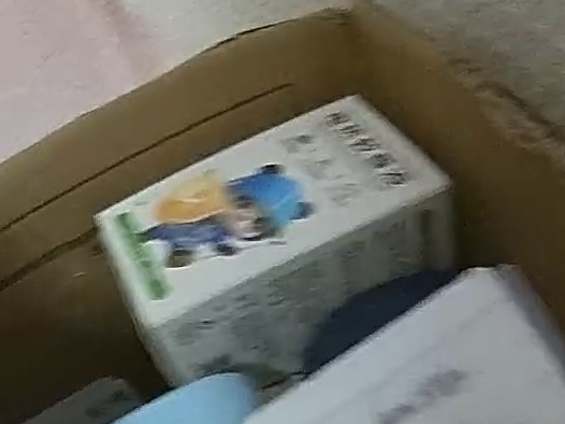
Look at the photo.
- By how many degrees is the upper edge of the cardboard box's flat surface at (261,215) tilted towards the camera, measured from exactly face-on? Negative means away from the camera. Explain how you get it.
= Normal (right, down, forward): (-0.21, -0.68, -0.70)
Result: -44
